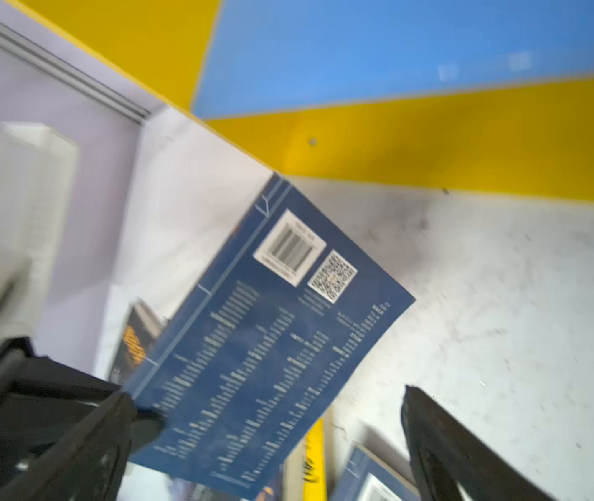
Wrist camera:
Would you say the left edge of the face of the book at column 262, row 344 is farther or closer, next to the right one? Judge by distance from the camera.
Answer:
closer
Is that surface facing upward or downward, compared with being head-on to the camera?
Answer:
down
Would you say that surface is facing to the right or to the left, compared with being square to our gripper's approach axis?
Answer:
right
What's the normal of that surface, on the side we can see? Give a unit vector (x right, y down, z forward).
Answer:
(0.28, 0.30, -0.91)
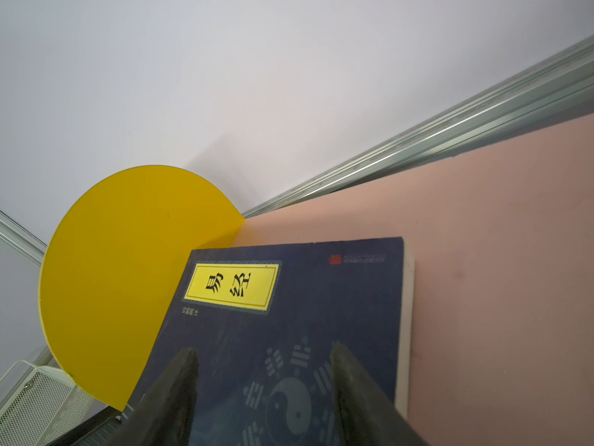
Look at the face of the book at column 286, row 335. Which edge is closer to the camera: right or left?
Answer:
right
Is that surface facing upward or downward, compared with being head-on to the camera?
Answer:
up
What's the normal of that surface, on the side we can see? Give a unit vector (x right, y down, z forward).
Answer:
(-0.51, -0.53, -0.68)
